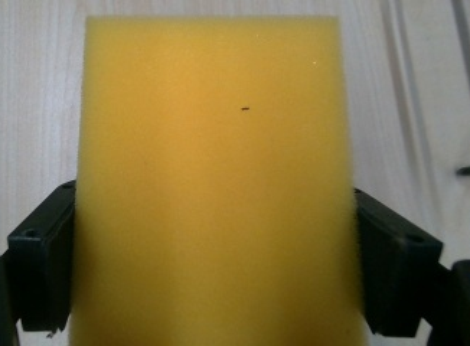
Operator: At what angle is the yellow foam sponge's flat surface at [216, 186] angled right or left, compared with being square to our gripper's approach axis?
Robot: 2° left.
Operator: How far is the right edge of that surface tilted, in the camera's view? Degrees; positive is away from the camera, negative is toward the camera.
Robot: 7
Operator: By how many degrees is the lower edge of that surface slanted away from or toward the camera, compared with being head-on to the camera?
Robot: 5° toward.
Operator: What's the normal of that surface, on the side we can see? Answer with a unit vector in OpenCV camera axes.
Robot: [0.17, -0.13, -0.98]
